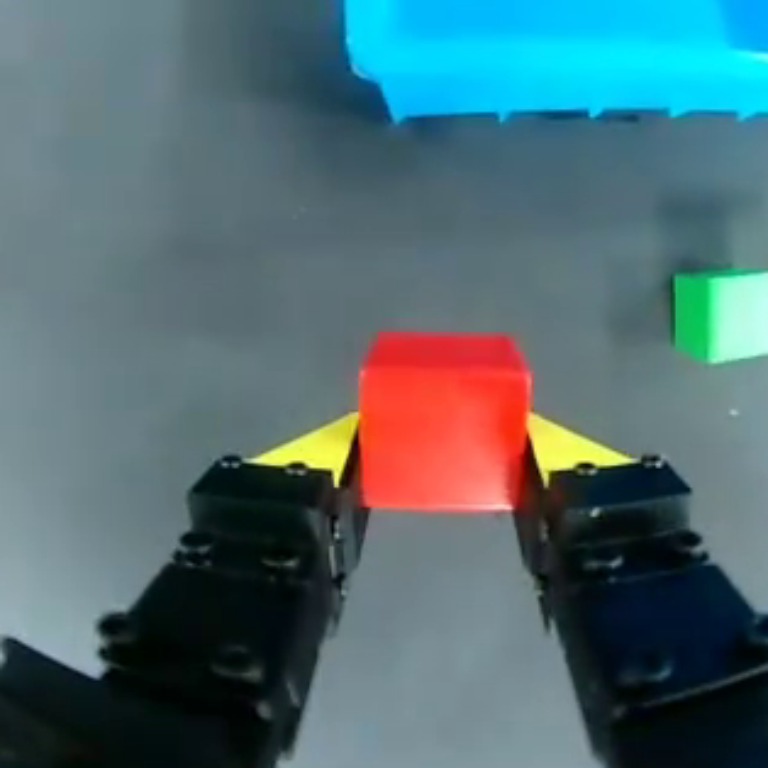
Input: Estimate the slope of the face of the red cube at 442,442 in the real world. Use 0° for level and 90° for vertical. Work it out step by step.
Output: Normal (right, down, forward): x=-0.10, y=0.24, z=-0.97
Up: x=-0.08, y=0.24, z=-0.97
Result: 1°.
